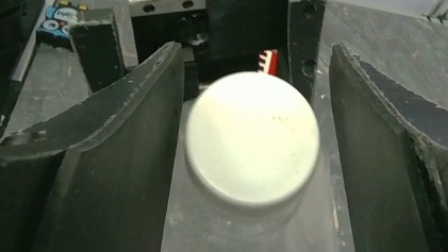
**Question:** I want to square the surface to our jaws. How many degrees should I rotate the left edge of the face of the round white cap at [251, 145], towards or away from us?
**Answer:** turn it away from us by 6°

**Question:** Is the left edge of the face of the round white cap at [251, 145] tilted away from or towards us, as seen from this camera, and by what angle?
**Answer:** towards by 5°

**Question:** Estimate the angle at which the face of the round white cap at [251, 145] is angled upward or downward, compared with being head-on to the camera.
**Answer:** up by 18°

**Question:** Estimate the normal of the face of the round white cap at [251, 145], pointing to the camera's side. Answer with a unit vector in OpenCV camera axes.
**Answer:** [0.03, -0.34, -0.94]

